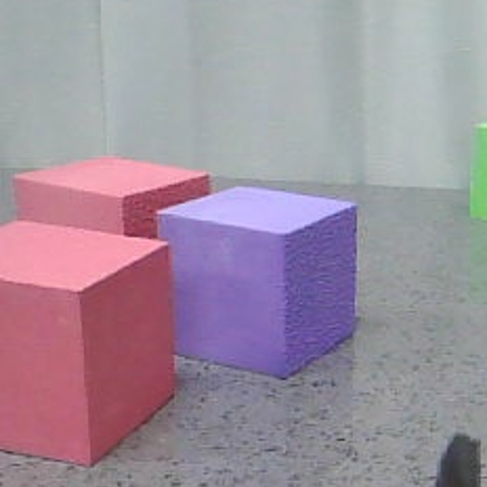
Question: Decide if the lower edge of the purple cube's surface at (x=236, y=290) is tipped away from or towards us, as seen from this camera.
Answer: away from us

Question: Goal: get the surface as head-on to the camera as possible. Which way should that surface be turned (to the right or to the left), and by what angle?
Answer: turn it to the right by 34°

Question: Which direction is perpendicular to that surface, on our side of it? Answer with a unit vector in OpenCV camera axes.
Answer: [-0.53, 0.24, -0.81]

